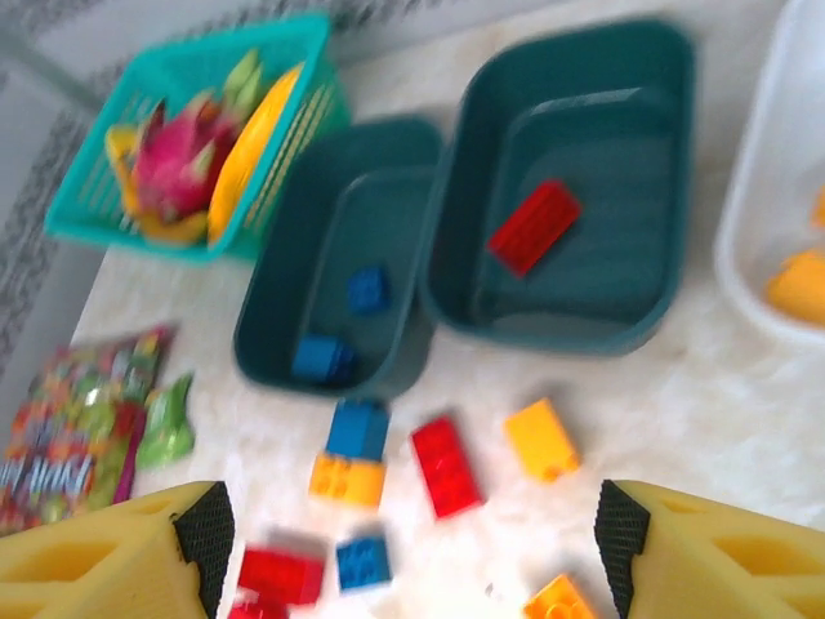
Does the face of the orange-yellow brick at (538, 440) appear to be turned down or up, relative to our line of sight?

Up.

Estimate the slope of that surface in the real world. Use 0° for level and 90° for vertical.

1 degree.

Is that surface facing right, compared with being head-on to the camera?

Nope.

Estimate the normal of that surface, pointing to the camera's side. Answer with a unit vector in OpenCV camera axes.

[-0.46, -0.37, -0.81]

